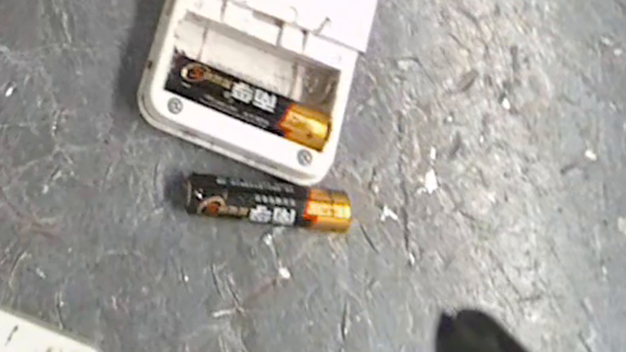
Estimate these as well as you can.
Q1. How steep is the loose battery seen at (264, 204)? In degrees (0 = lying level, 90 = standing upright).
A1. 0°.

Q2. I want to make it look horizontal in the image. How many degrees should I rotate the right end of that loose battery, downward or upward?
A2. Turn it 7° up.

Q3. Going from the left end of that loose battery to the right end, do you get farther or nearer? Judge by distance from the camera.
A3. Farther.

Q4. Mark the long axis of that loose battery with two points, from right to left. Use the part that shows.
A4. (352, 215) and (180, 193)

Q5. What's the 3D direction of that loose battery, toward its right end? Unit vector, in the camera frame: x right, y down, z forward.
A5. x=0.95, y=0.07, z=0.31

